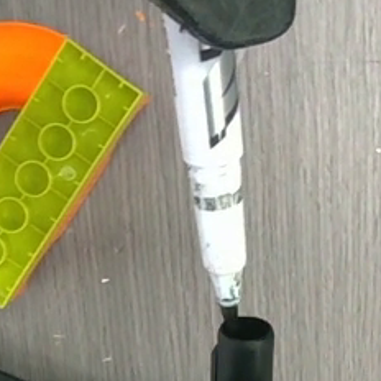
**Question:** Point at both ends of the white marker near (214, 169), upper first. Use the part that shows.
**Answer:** (194, 13) and (232, 311)

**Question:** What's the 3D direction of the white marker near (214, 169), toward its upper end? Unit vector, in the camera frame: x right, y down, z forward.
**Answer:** [-0.13, -0.89, -0.45]

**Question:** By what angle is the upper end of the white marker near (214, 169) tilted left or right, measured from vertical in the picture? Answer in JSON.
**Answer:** {"direction": "left", "degrees": 7}

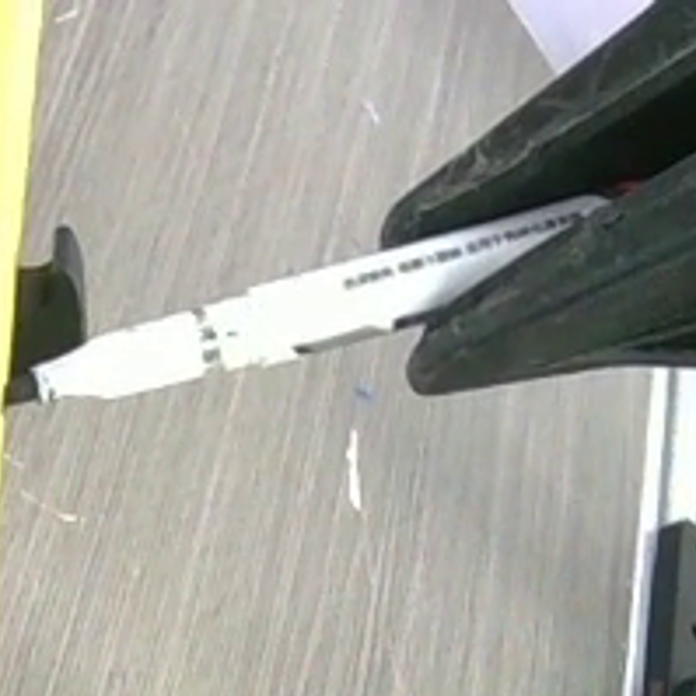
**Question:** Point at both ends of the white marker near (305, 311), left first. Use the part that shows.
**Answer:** (34, 391) and (606, 222)

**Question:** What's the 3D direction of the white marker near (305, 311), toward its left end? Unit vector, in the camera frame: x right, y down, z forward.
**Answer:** [-0.95, 0.24, -0.21]

